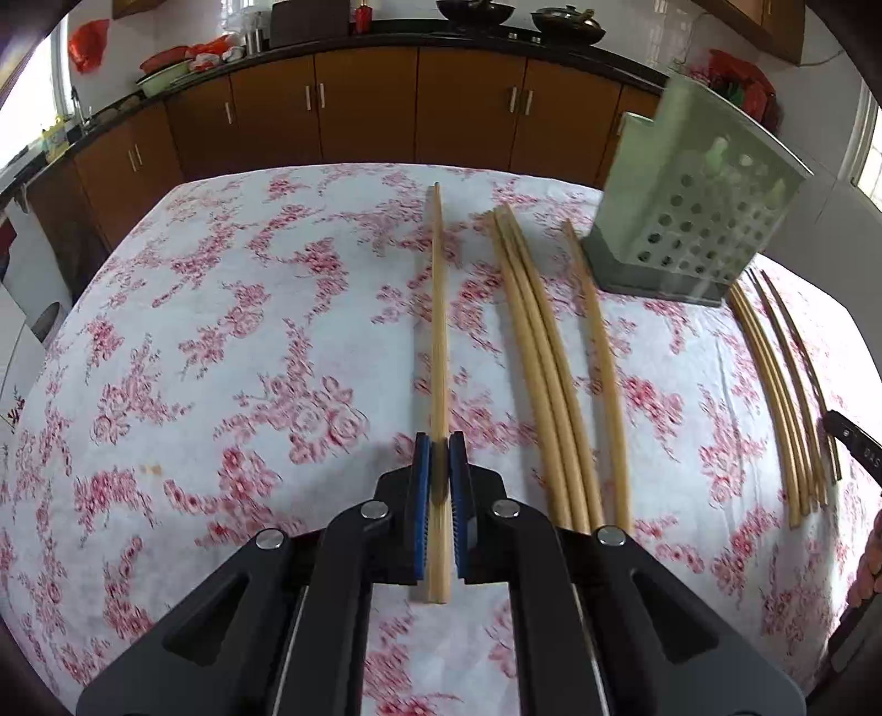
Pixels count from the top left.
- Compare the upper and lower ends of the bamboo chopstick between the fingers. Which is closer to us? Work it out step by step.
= Ends: lower (441, 603); upper (437, 183)
Axis, upper to lower (right, down, forward): (0.01, 0.81, -0.58)
Result: Lower.
